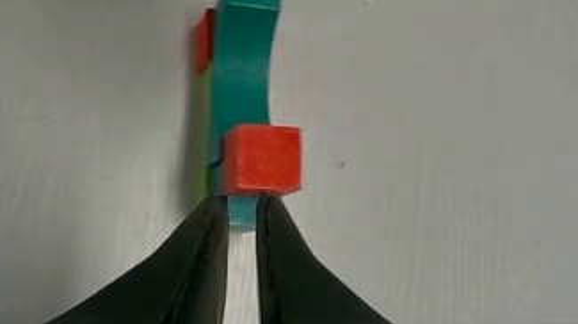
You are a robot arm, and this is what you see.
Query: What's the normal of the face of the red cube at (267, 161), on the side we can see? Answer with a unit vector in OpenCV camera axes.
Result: [0.29, -0.14, -0.95]
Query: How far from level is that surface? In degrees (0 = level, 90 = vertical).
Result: 1°
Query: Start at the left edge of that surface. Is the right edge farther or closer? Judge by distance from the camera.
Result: farther
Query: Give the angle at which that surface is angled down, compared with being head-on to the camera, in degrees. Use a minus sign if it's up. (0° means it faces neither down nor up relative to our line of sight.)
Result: -9
